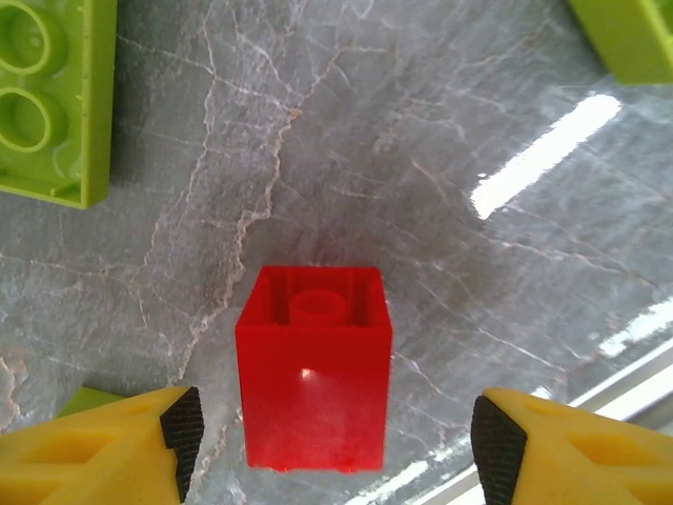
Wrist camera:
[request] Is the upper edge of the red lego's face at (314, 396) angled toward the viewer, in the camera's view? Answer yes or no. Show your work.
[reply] Normal (right, down, forward): (-0.01, 0.36, -0.93)
Result: yes
